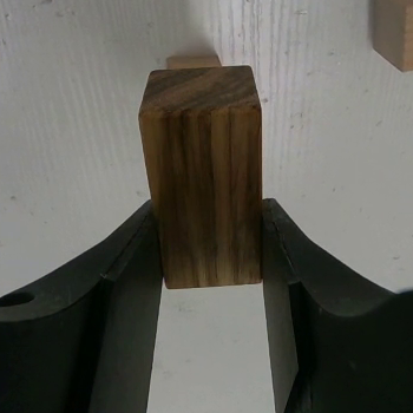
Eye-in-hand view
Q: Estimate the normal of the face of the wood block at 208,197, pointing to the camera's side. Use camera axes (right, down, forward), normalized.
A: [0.04, 0.59, -0.81]
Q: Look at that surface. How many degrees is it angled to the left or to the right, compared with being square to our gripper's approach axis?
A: 5 degrees right
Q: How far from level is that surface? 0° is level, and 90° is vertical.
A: 3 degrees
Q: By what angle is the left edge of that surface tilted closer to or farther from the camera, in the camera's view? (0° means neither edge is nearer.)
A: 3 degrees closer
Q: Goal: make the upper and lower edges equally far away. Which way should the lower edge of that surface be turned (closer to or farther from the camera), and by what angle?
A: Turn it 35 degrees closer to the camera
